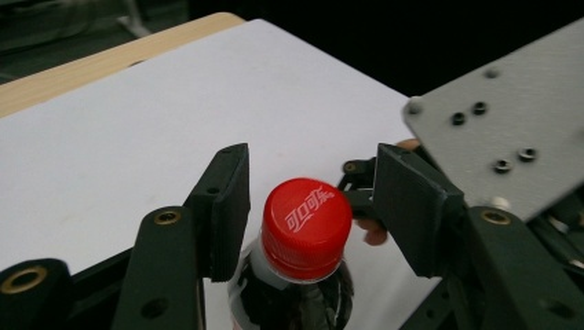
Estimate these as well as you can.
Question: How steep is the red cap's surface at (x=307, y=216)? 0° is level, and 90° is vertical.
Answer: 4 degrees

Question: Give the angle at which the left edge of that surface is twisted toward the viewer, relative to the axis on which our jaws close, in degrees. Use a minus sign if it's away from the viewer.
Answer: 6

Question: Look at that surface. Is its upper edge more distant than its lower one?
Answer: yes

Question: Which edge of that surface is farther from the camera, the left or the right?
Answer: the right edge

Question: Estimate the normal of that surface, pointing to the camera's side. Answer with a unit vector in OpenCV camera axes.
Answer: x=0.10, y=-0.68, z=-0.73

